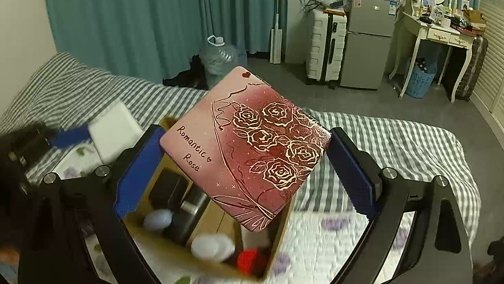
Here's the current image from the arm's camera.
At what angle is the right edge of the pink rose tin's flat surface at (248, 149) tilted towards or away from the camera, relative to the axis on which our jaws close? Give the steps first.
Normal (right, down, forward): [0.05, -0.24, -0.97]
Line between the fingertips: [1.00, 0.00, 0.03]
Result: Away from the camera by 1°.
